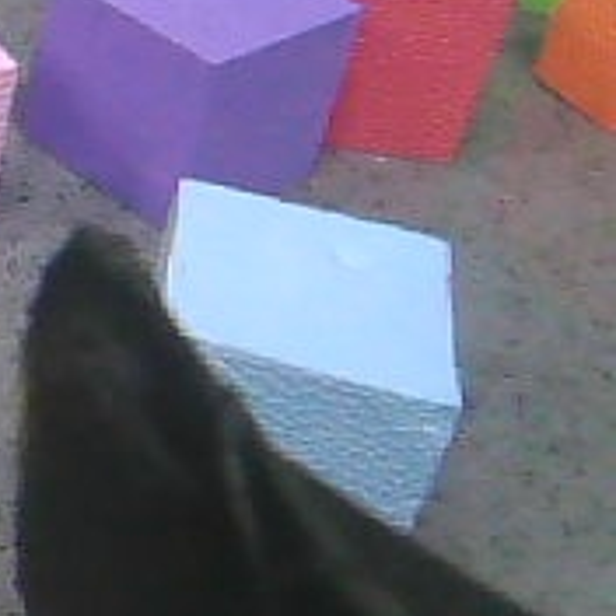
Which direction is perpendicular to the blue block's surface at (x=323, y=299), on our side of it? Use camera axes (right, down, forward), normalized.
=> (0.28, -0.76, -0.59)
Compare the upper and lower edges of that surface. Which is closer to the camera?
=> lower
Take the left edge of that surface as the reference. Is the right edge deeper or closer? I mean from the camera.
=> deeper
